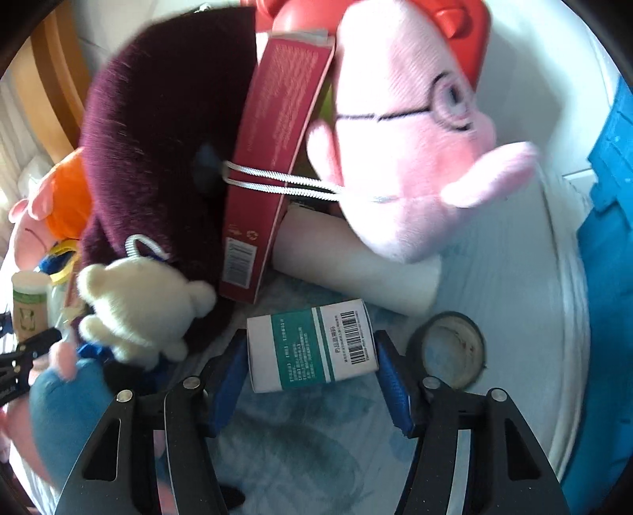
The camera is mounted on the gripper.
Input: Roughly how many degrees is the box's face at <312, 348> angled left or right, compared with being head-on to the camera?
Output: 1 deg left
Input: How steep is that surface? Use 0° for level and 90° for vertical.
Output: 2 deg
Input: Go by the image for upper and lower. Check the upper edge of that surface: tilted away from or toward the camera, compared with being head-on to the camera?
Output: away
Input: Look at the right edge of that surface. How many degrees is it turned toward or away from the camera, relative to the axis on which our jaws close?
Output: 2 deg toward
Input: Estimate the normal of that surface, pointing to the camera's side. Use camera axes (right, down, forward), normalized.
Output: [-0.01, -0.50, -0.87]
